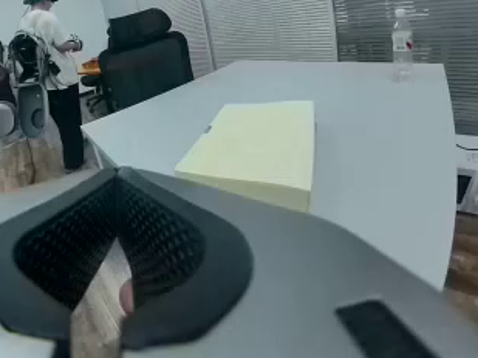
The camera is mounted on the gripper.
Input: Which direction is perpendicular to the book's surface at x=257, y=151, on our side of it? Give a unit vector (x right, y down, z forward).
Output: [-0.04, -0.76, -0.64]
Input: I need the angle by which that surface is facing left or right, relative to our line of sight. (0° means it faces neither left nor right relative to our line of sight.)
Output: left by 4°
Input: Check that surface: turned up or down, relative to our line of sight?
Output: up
